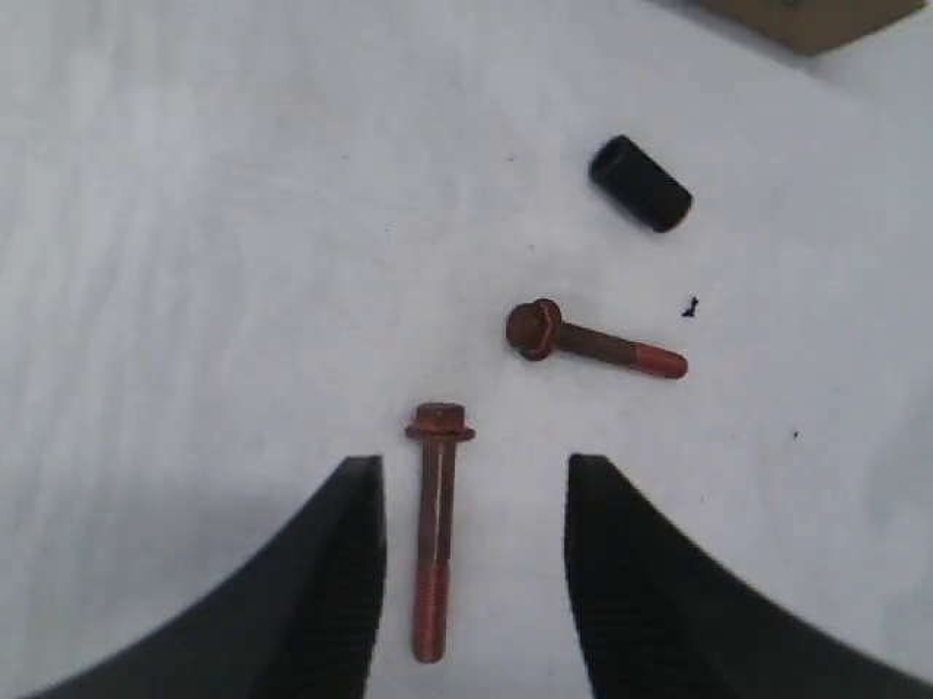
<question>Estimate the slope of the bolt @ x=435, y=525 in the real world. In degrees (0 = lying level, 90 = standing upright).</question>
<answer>3 degrees</answer>
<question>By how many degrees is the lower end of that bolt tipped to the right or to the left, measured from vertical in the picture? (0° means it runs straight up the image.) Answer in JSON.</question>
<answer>{"direction": "left", "degrees": 3}</answer>
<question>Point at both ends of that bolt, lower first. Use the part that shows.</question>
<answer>x=429, y=662 and x=441, y=403</answer>
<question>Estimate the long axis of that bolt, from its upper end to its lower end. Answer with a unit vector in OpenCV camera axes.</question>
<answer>(-0.05, 1.00, 0.06)</answer>
